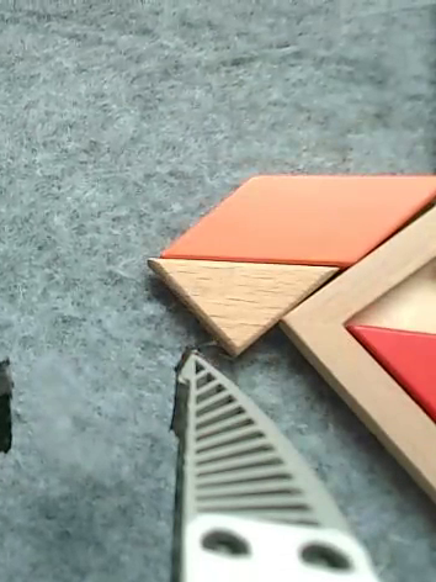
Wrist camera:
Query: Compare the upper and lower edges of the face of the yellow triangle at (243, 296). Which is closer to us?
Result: The lower edge
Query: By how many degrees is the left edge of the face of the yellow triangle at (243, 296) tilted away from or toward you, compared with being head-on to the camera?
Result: Toward me by 6 degrees
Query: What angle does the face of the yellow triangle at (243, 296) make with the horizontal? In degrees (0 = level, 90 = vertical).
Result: 2 degrees
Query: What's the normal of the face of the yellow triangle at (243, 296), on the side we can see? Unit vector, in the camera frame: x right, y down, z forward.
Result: x=0.06, y=-0.32, z=-0.94
